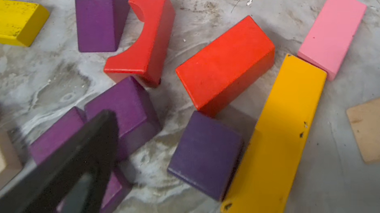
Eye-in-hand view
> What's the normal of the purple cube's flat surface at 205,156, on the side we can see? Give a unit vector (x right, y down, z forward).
(-0.22, -0.19, -0.96)
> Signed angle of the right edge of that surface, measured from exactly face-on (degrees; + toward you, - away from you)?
10
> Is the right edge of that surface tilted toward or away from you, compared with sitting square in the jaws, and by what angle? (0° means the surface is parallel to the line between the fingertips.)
toward me by 2°
